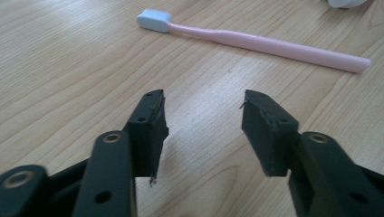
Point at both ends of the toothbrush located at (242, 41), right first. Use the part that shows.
(368, 67) and (136, 19)
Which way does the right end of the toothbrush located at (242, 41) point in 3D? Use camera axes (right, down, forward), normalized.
[0.96, 0.25, -0.12]
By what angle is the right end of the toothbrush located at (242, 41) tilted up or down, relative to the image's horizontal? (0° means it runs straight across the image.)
12 degrees down
